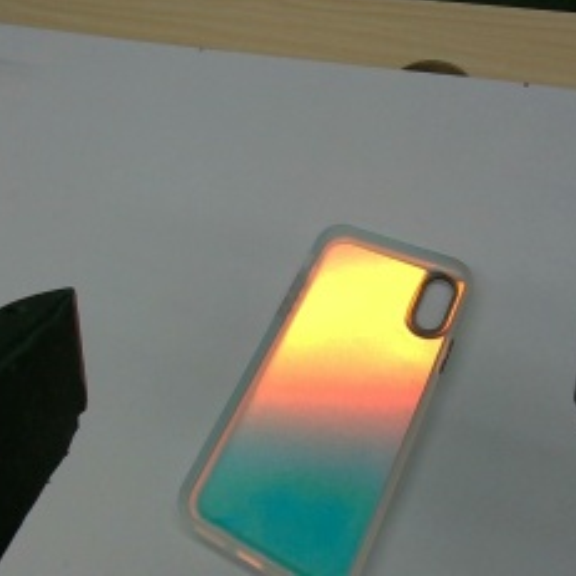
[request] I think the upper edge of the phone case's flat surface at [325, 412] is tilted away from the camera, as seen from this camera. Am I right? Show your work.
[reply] Normal (right, down, forward): [-0.16, -0.45, -0.88]
Result: Yes
